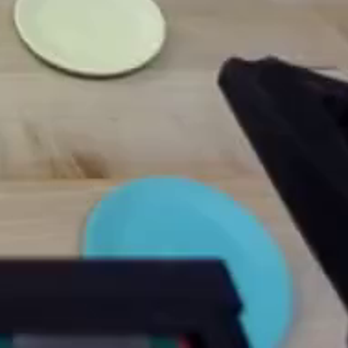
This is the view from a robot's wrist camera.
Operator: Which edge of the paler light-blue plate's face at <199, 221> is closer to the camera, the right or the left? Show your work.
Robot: Normal (right, down, forward): x=0.24, y=-0.52, z=-0.82
Result: The left edge
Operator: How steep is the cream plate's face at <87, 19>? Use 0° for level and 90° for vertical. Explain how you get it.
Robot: Normal (right, down, forward): x=0.24, y=-0.52, z=-0.82
Up: x=0.27, y=-0.54, z=-0.80
Result: 2 deg
